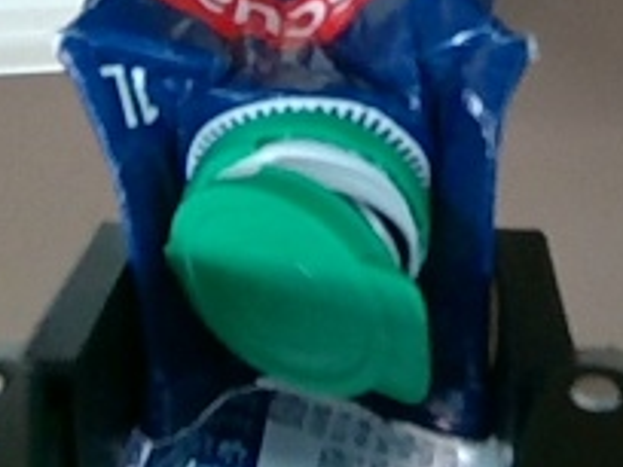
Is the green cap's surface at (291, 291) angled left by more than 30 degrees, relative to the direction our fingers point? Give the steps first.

Normal (right, down, forward): x=-0.33, y=0.61, z=-0.72
Fingers: x=0.06, y=-0.40, z=0.91
Result: No.

